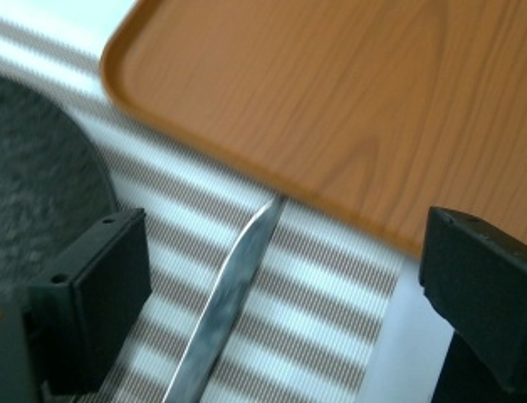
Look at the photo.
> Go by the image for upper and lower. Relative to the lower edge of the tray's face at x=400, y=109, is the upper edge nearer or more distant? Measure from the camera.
more distant
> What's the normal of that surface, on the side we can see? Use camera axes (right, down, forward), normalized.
[-0.03, -0.27, -0.96]
